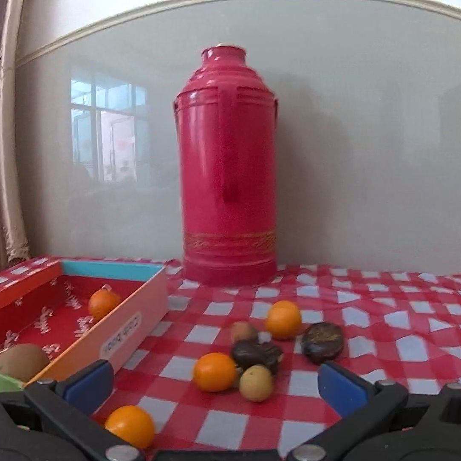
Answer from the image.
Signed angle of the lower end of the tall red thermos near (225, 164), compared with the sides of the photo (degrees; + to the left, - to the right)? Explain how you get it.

Ends: lower (225, 286); upper (223, 44)
Result: -1

